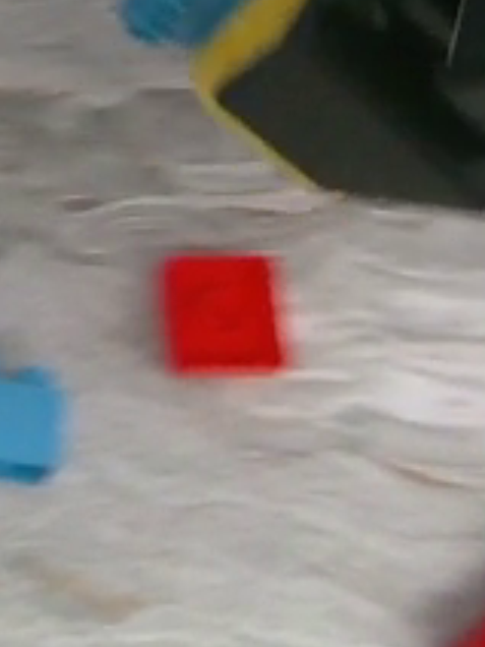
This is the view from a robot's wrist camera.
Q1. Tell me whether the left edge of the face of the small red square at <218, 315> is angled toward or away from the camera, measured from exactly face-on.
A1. Toward the camera.

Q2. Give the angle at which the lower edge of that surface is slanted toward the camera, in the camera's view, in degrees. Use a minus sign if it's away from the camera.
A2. 13

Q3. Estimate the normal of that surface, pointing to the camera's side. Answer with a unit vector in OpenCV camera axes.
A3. x=0.30, y=-0.22, z=-0.93

